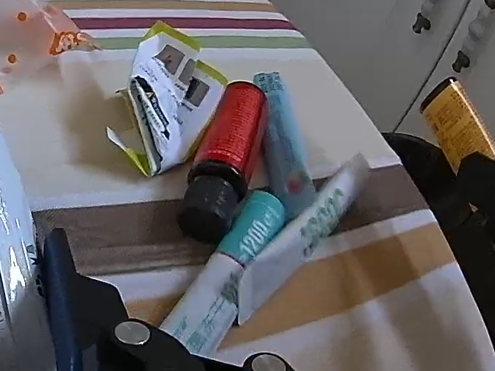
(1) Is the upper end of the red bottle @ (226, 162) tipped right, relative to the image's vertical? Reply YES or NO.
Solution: YES
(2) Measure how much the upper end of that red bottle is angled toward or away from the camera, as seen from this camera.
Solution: away from the camera by 40 deg
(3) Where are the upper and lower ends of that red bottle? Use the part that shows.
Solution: (249, 82) and (198, 240)
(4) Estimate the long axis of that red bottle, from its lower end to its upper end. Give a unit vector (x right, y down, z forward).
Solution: [0.23, -0.77, 0.60]
